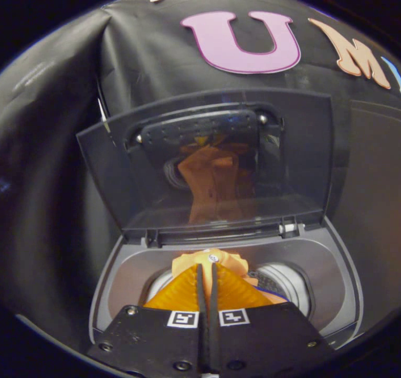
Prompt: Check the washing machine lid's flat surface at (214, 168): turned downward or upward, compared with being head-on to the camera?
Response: Downward

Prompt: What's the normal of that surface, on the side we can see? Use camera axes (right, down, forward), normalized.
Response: [-0.07, 0.49, -0.87]

